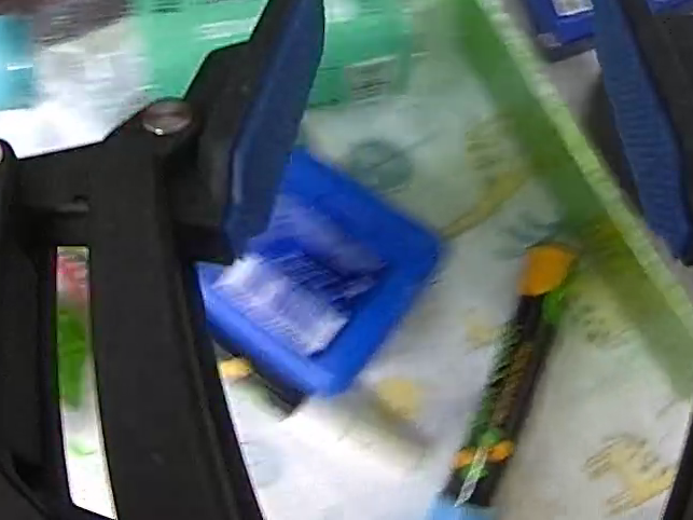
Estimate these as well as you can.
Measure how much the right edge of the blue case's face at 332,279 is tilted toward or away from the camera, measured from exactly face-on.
7 degrees toward
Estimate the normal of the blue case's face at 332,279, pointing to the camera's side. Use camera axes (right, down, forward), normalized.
x=-0.10, y=-0.03, z=-0.99
